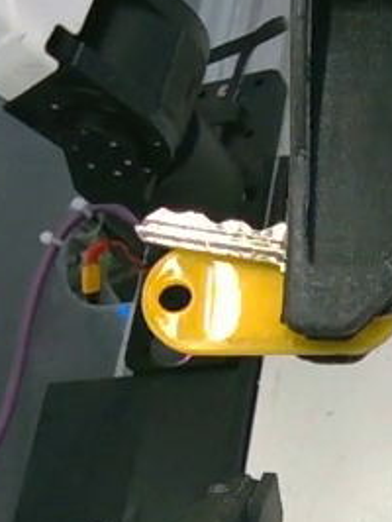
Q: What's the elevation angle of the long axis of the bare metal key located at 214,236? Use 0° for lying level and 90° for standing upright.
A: 27 degrees
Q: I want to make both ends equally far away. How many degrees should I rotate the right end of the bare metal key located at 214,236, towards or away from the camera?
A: turn it away from the camera by 10 degrees
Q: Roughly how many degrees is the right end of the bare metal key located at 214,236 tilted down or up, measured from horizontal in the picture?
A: down by 10 degrees
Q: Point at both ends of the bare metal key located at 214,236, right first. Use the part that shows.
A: 287,250 and 138,222
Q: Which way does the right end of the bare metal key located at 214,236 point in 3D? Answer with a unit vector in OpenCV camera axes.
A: x=0.97, y=0.16, z=-0.18
